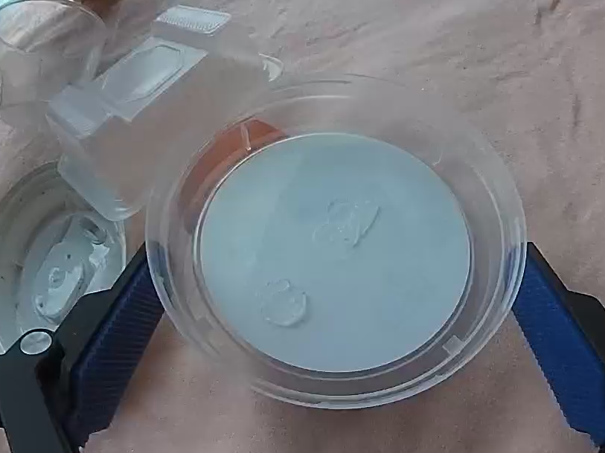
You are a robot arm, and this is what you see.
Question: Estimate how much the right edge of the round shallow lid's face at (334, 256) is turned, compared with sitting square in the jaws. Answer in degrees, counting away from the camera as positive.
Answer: -6

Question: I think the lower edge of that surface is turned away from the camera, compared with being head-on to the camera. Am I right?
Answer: No

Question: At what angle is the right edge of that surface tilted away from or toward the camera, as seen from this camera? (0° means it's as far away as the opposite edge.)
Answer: Toward by 6°

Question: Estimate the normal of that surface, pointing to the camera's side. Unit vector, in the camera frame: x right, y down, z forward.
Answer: (-0.17, -0.31, -0.94)

